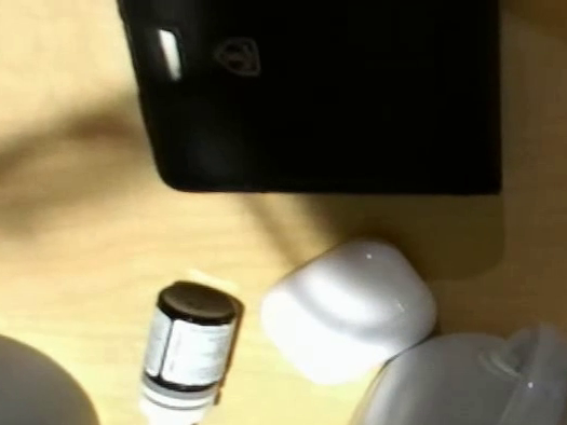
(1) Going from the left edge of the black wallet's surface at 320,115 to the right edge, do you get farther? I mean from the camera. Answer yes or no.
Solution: no
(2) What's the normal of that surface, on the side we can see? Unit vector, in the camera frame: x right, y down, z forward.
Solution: [-0.24, 0.24, -0.94]
